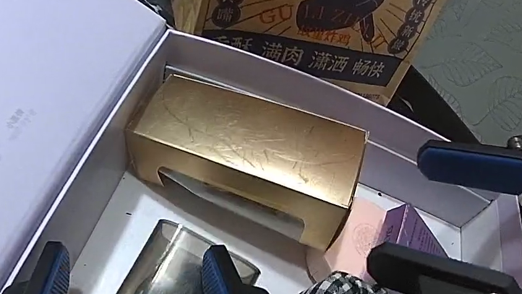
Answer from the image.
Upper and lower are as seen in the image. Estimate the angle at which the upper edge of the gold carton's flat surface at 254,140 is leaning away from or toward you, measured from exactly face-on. away from me by 42 degrees
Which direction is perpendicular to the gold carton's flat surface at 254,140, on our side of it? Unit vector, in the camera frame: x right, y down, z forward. x=0.09, y=-0.66, z=-0.75
